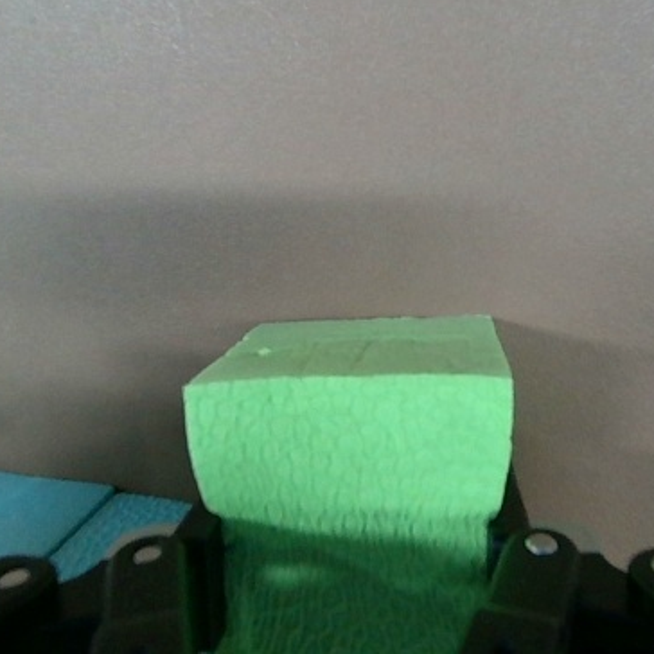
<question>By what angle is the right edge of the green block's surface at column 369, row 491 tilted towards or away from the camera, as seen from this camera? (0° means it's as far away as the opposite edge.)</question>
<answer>Towards the camera by 4°.</answer>
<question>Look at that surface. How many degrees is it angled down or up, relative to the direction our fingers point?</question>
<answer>Up by 4°.</answer>
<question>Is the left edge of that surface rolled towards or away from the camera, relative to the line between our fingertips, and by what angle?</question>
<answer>Away from the camera by 1°.</answer>
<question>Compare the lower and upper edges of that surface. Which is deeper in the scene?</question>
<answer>The lower edge.</answer>
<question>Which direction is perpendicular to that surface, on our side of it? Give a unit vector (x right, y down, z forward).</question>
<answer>[-0.12, 0.19, -0.97]</answer>
